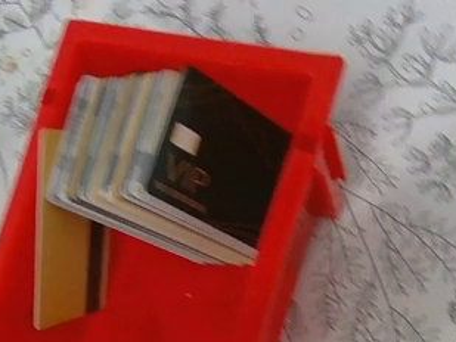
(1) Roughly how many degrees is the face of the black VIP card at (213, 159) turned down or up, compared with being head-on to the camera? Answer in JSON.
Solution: {"direction": "up", "degrees": 2}
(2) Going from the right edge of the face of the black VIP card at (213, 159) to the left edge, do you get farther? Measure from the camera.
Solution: no
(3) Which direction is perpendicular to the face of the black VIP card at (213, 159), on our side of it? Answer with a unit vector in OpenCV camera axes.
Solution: [0.55, -0.02, -0.83]
